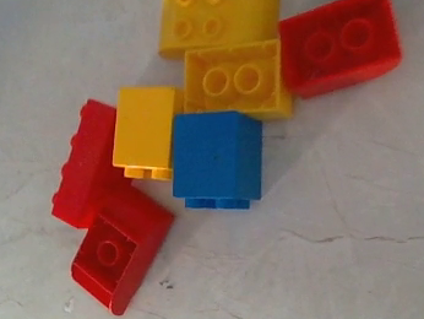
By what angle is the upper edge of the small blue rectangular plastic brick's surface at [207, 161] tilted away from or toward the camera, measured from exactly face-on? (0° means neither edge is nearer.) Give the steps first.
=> Normal (right, down, forward): (-0.43, -0.09, -0.90)
Result: Away by 6 degrees
